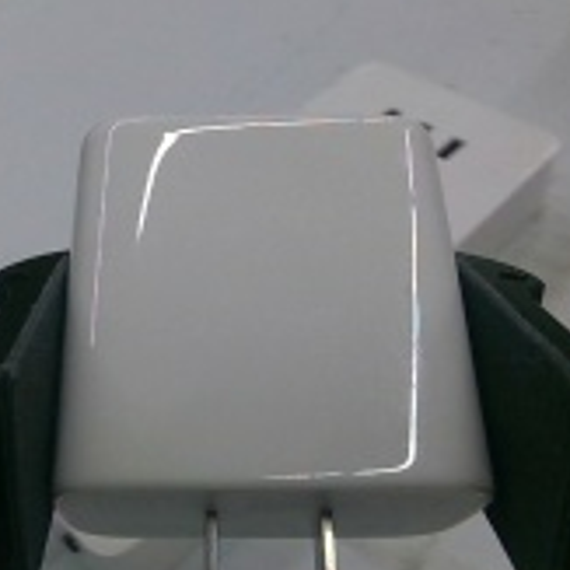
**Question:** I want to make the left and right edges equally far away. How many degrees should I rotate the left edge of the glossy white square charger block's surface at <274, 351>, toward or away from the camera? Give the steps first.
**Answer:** Normal (right, down, forward): x=0.06, y=-0.41, z=-0.91
Result: turn it away from the camera by 3°

